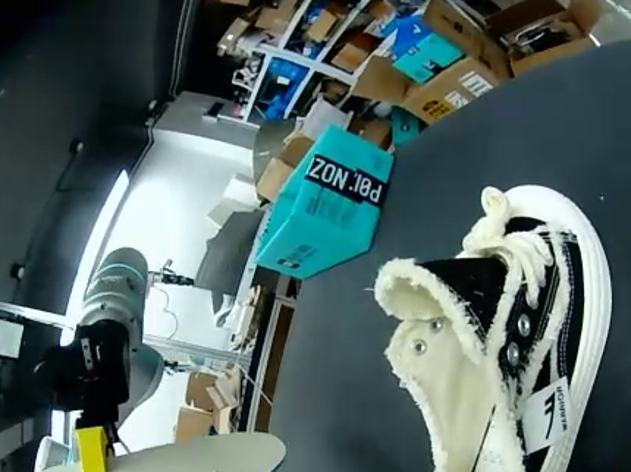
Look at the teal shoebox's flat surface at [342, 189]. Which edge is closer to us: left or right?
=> the left edge
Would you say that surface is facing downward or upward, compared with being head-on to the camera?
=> up
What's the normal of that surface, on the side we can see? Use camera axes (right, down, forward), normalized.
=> (0.36, -0.27, -0.89)
